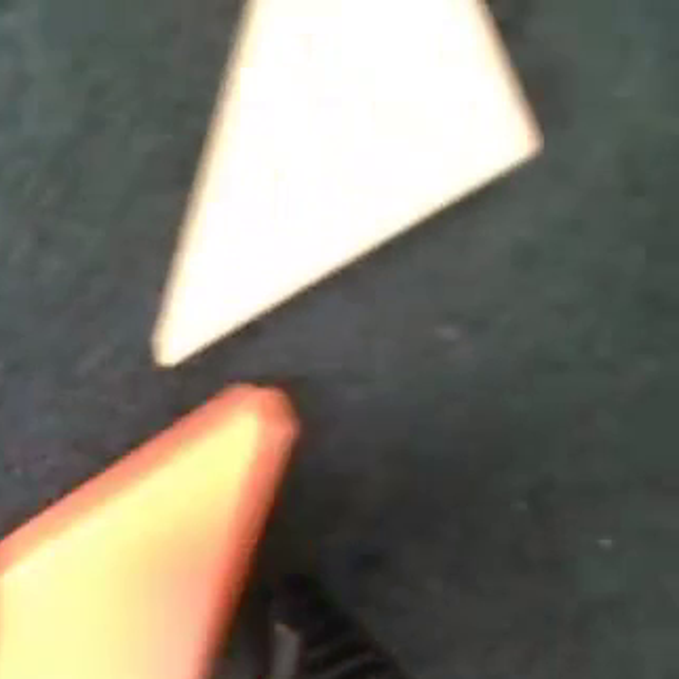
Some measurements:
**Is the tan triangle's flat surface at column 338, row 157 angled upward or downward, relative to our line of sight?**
Down.

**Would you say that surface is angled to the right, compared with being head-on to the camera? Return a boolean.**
True

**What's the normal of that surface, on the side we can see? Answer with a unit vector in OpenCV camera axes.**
(0.18, 0.41, -0.89)

